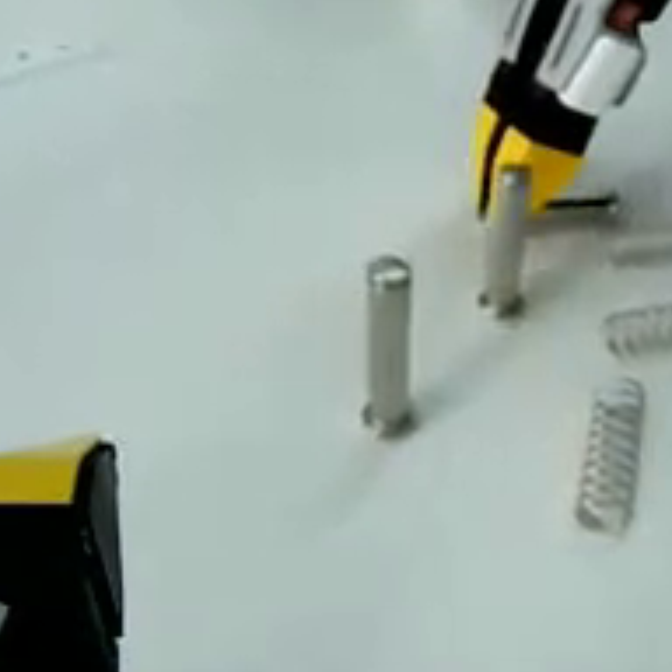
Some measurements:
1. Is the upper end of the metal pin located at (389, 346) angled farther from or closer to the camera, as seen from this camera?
Closer.
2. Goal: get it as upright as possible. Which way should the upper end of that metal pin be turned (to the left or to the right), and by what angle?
0°.
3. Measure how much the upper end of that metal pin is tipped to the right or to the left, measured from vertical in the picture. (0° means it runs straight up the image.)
1° right.
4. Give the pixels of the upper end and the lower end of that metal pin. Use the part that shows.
(390, 257) and (388, 436)
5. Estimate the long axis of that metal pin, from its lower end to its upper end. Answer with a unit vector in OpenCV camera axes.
(-0.02, -0.75, -0.66)
